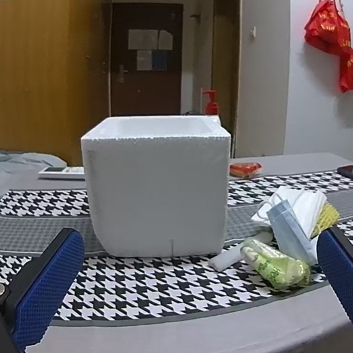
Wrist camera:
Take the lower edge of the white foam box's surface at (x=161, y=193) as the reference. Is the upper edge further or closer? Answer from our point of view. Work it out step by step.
Normal (right, down, forward): x=0.07, y=0.34, z=-0.94
Result: closer

